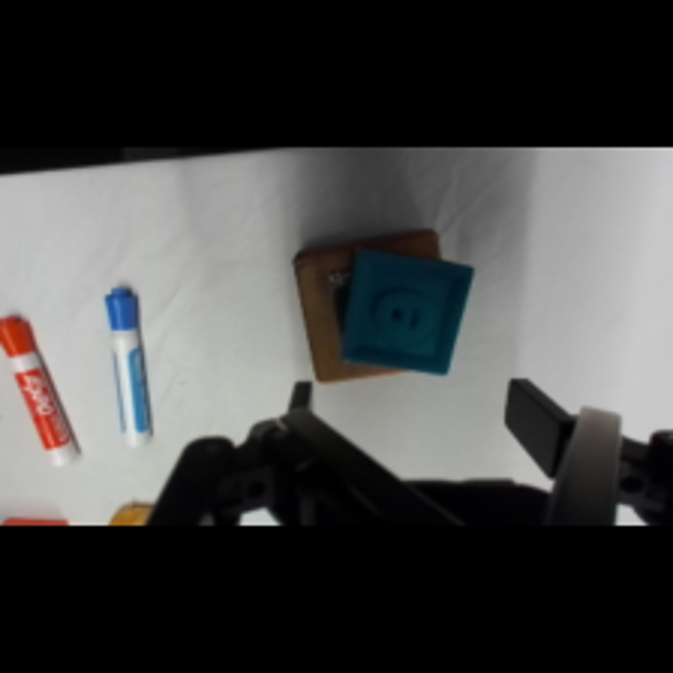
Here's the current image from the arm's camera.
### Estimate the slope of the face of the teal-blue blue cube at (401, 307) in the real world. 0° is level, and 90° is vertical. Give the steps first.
Normal (right, down, forward): [0.02, 0.33, -0.94]
Up: [-0.03, 0.25, -0.97]
Result: 6 degrees

